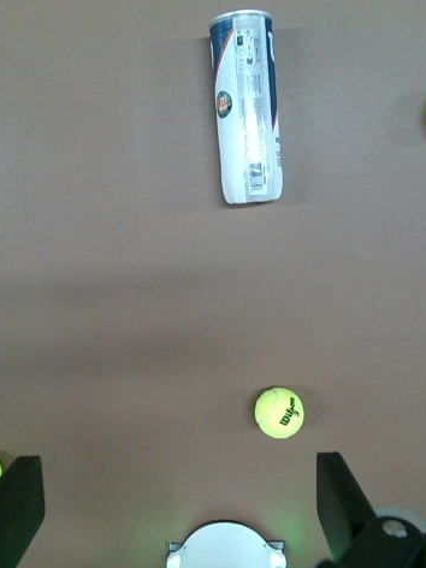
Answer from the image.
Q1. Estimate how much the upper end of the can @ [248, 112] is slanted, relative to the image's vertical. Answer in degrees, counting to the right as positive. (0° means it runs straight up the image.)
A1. -2

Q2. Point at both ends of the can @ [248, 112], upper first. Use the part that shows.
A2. [244, 9] and [251, 202]

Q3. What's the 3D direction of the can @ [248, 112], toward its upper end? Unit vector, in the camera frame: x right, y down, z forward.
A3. [-0.05, -0.98, -0.21]

